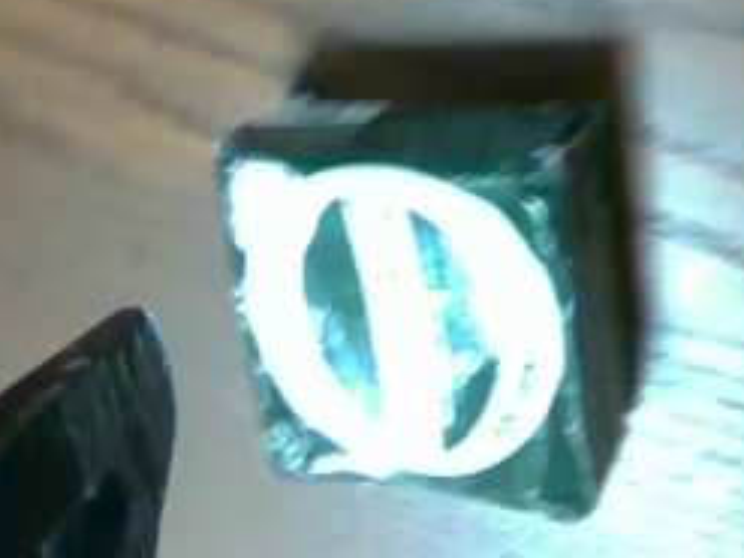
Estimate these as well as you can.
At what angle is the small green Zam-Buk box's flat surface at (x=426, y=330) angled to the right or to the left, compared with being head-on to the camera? Left by 26°
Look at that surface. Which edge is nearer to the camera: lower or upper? Upper
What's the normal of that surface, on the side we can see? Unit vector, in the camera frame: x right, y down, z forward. [-0.43, 0.44, -0.79]
